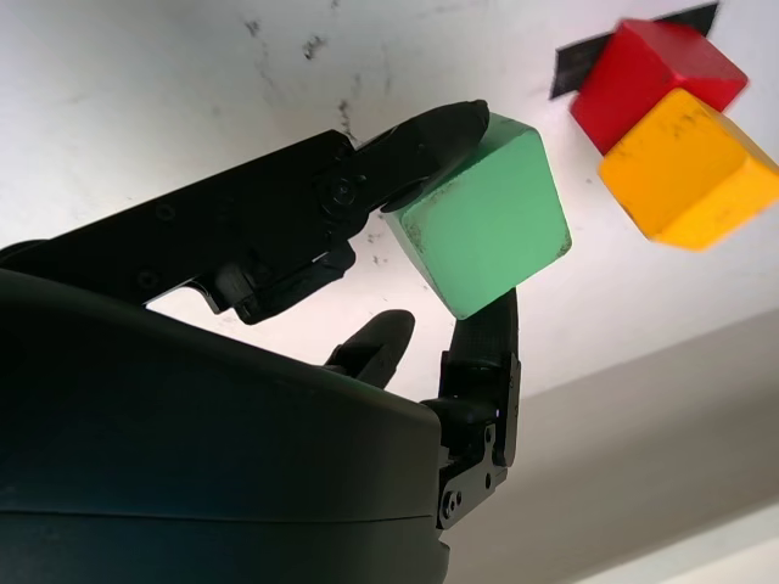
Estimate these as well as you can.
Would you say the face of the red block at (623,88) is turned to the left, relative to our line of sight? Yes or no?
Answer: Yes
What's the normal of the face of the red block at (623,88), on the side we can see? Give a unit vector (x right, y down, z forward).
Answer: x=-0.95, y=0.11, z=-0.28
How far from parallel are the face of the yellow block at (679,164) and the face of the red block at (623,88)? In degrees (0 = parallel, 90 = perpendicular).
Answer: 20 degrees
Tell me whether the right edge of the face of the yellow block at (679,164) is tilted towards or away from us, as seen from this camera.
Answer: Towards
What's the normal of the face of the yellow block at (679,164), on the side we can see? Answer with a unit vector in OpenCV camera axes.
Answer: x=-0.82, y=-0.02, z=-0.57
